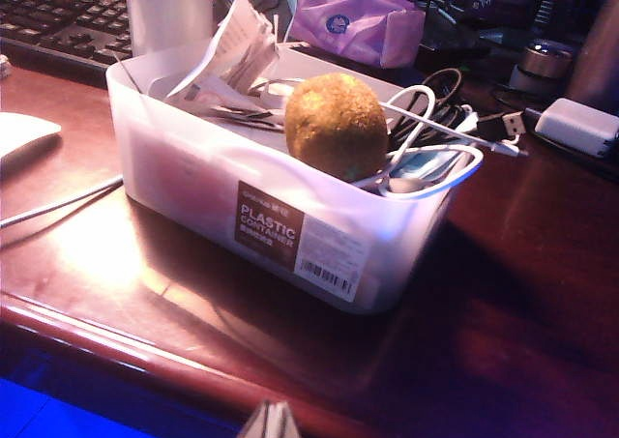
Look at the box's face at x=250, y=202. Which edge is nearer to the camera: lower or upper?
upper

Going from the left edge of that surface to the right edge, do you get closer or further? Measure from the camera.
closer

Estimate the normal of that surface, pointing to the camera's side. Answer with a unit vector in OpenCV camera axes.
x=-0.51, y=0.45, z=-0.73

